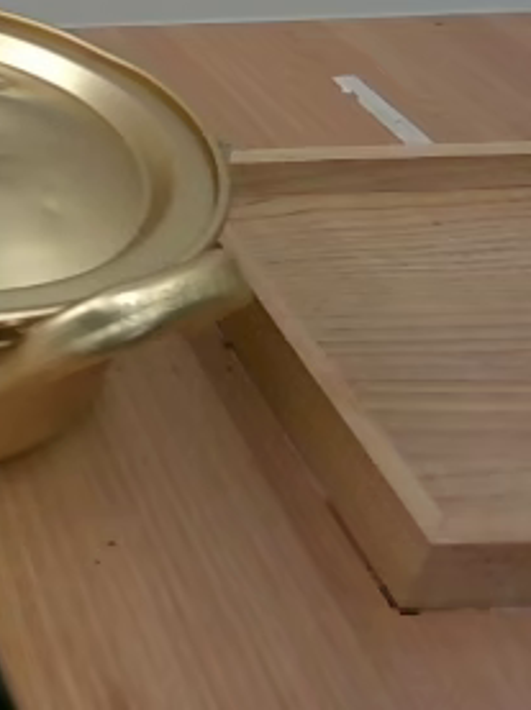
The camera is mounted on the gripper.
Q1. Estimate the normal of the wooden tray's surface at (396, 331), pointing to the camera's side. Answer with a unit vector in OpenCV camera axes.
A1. [0.27, -0.72, -0.64]

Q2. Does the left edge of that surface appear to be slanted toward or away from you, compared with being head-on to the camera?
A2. Toward

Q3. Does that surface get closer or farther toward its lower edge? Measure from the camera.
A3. Closer

